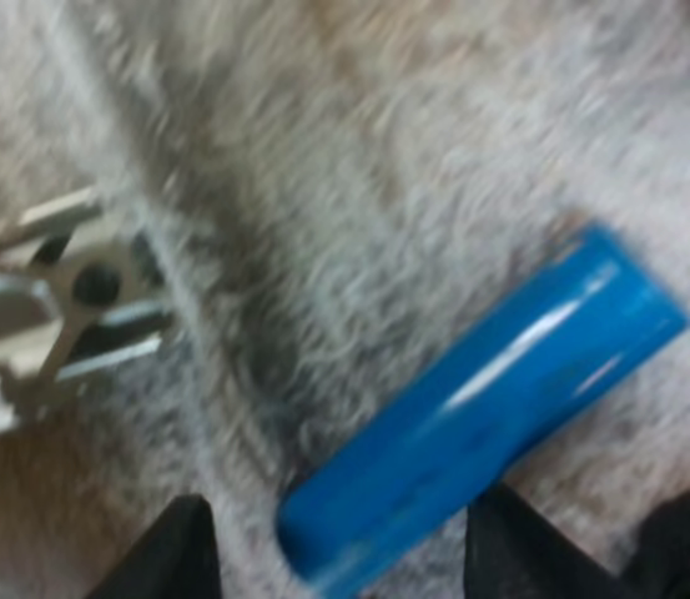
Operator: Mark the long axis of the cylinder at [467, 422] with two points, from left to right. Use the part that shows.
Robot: [295, 571] and [648, 268]
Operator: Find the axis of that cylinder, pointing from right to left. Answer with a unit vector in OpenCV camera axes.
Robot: x=-0.68, y=0.68, z=0.26
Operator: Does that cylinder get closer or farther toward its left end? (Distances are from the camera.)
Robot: farther
